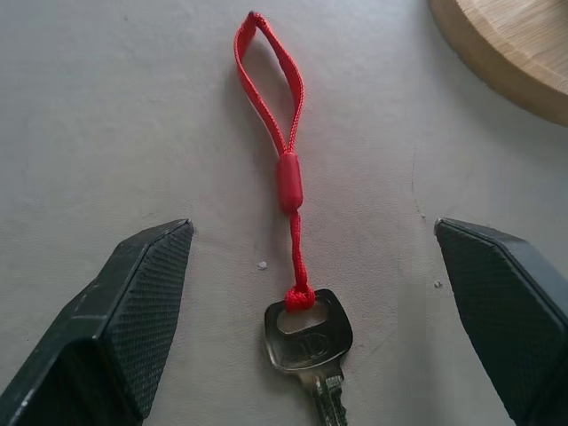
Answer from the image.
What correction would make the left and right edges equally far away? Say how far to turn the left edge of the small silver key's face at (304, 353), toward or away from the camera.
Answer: Turn it 9° away from the camera.
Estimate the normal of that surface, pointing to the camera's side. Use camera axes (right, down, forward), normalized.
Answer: (0.11, -0.34, -0.93)
